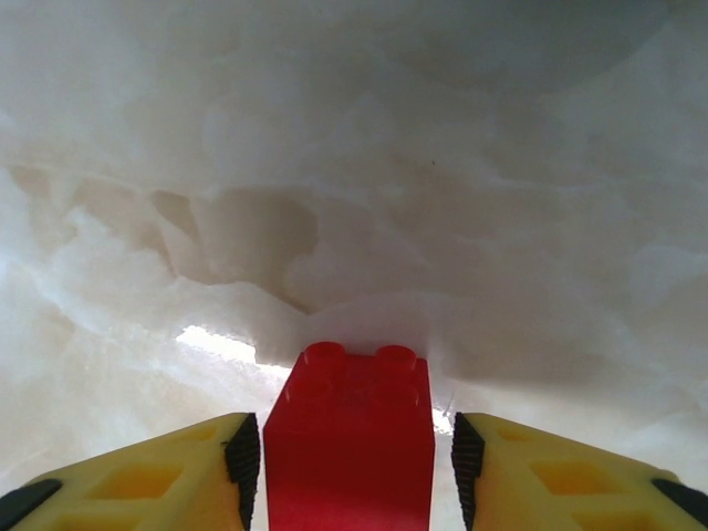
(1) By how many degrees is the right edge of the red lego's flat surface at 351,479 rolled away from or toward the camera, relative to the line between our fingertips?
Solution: 5° toward the camera
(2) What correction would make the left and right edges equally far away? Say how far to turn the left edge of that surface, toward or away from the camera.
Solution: Turn it 7° toward the camera
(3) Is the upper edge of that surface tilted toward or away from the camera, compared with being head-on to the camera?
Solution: Toward the camera
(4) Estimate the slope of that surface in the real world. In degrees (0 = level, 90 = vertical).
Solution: 2°
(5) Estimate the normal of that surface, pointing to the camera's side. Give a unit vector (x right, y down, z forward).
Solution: [-0.08, 0.23, -0.97]
